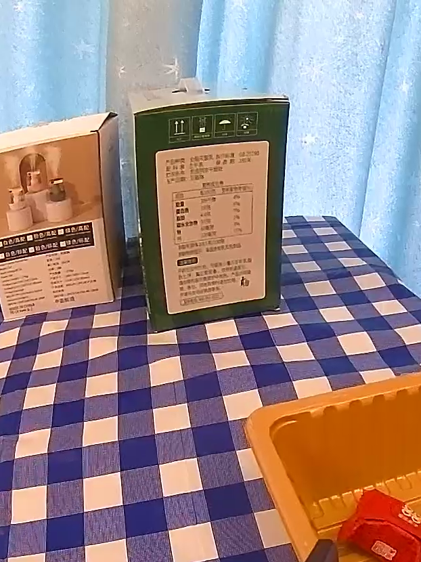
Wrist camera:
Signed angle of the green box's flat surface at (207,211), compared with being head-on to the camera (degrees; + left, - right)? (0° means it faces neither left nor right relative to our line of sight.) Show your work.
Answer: Normal (right, down, forward): x=0.18, y=0.42, z=-0.89
Result: -10
